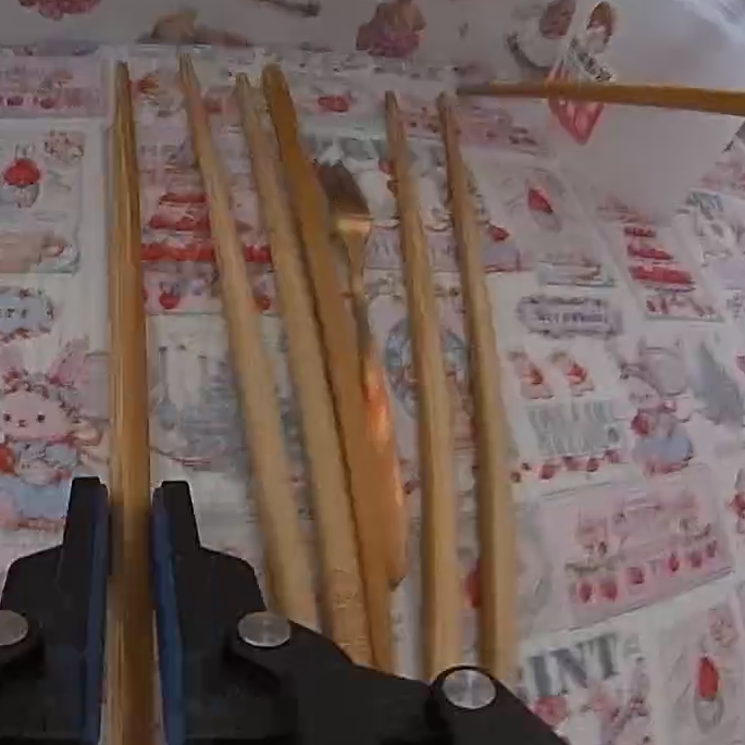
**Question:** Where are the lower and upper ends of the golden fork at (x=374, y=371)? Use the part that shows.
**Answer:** (x=397, y=585) and (x=333, y=159)

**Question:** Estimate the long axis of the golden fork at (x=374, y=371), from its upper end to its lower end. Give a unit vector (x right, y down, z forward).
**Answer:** [0.14, 0.87, -0.46]

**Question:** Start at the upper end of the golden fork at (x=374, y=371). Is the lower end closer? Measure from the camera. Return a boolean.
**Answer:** true

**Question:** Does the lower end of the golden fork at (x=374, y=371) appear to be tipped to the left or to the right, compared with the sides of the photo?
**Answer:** right

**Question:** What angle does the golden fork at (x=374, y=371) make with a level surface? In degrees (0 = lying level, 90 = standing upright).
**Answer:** 2°

